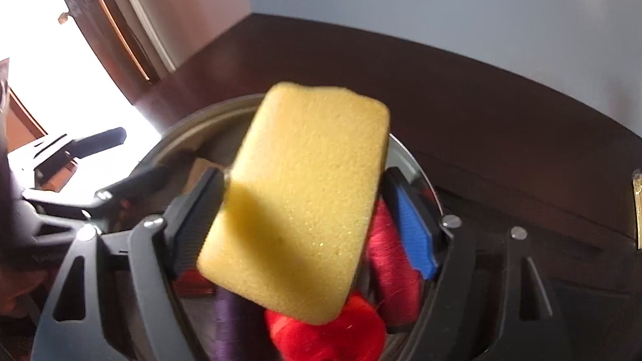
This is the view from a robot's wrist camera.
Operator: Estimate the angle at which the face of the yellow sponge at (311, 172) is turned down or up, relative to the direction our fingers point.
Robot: Up by 43 degrees.
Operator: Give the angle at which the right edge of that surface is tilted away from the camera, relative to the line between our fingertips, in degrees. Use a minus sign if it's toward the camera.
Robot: -7
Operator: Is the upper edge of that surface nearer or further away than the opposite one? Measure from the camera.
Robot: Further away.
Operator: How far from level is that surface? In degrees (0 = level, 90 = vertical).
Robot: 19 degrees.
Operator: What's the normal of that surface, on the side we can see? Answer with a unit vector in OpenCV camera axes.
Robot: x=-0.04, y=-0.18, z=-0.98
